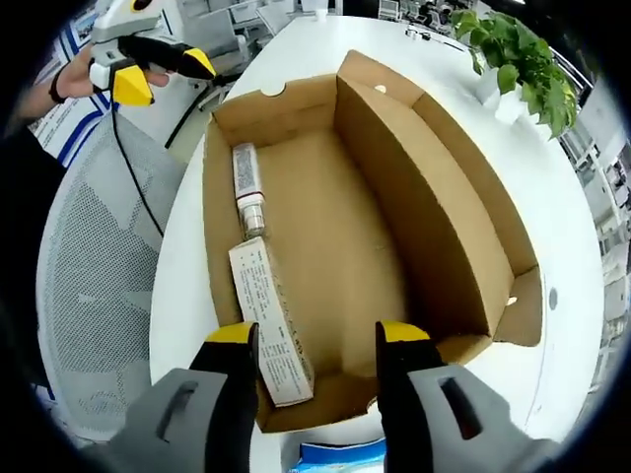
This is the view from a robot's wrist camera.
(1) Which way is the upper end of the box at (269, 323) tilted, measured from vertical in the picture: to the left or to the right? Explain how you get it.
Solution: Ends: upper (245, 240); lower (302, 401)
Result: Left.
